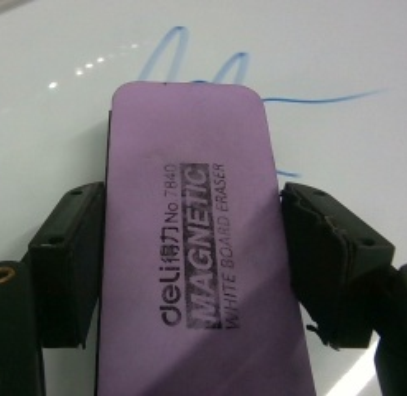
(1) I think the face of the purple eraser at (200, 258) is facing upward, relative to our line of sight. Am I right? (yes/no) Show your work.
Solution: Normal (right, down, forward): (0.15, -0.42, -0.90)
Result: Yes.
